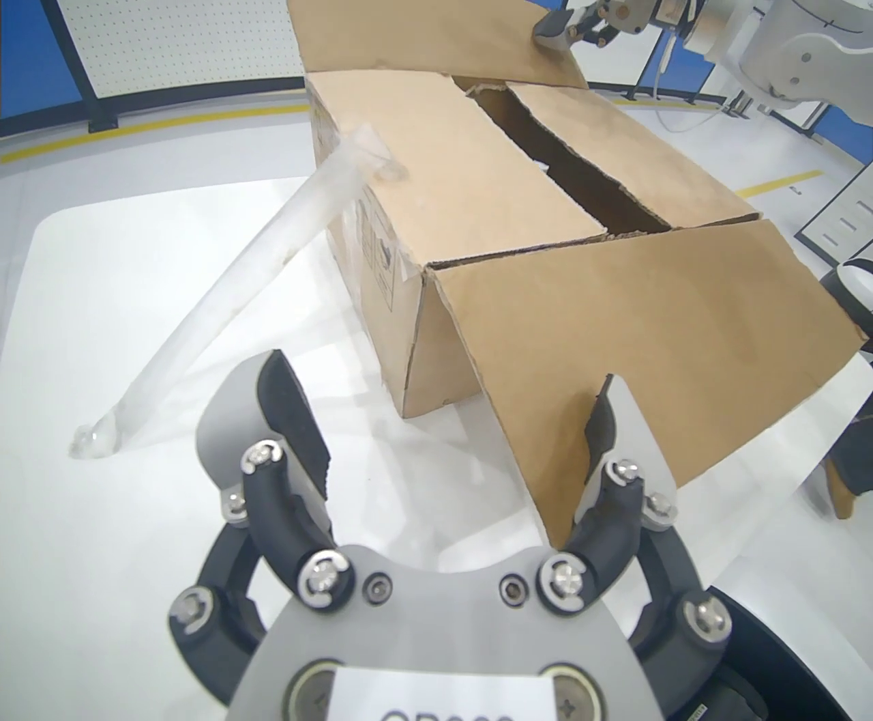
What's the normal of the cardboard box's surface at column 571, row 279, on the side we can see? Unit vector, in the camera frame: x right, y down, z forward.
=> x=0.18, y=-0.51, z=-0.84
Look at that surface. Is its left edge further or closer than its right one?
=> closer
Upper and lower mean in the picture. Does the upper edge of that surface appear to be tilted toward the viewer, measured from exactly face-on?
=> nope
